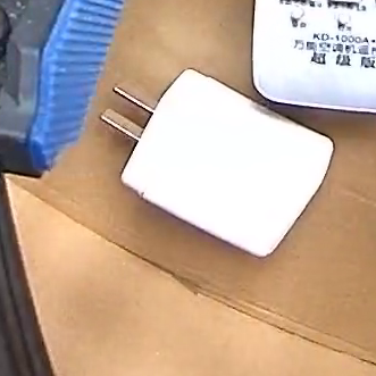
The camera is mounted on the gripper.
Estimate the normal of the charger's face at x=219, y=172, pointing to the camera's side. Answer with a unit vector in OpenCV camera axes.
(-0.28, 0.49, -0.83)
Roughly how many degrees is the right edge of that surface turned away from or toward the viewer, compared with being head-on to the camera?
Toward by 16 degrees
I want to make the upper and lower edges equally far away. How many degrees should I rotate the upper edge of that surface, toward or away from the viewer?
Turn it away from the viewer by 29 degrees
